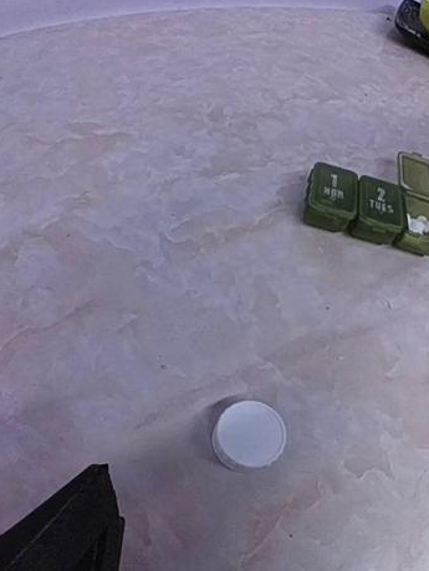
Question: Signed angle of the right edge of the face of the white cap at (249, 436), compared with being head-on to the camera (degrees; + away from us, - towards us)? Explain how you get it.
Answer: Normal (right, down, forward): (0.10, -0.56, -0.82)
Result: 9

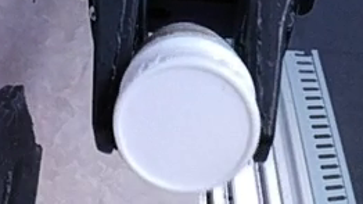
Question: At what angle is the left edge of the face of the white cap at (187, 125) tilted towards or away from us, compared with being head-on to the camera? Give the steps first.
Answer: Normal (right, down, forward): (-0.06, 0.24, -0.97)
Result: Away by 3°

